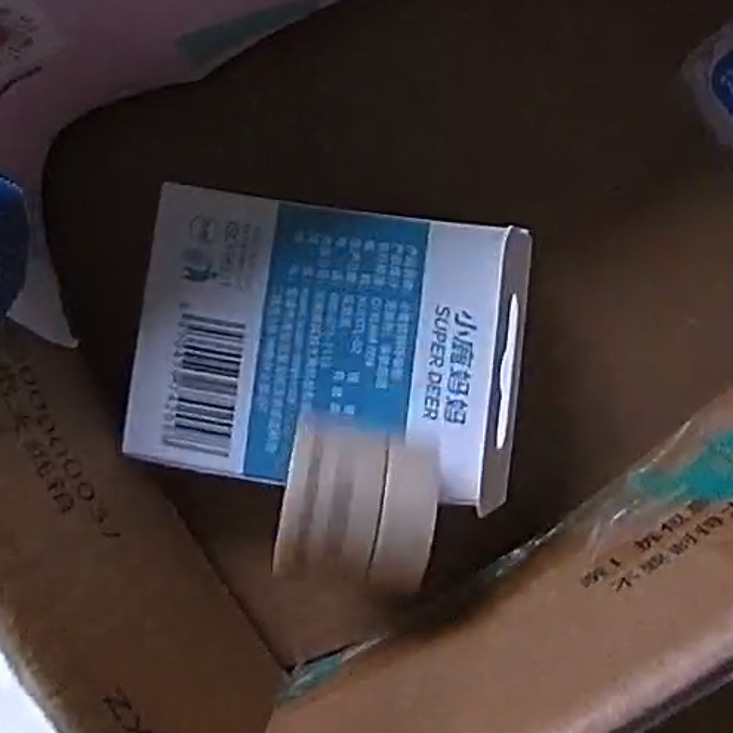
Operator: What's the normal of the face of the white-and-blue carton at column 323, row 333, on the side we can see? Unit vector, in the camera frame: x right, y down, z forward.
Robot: x=-0.01, y=0.04, z=-1.00
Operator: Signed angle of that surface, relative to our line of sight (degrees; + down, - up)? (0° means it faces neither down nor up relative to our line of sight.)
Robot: 0
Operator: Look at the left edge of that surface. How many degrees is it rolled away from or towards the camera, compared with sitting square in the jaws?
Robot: towards by 1 degree
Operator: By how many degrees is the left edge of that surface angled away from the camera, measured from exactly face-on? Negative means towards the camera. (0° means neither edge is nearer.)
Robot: 3
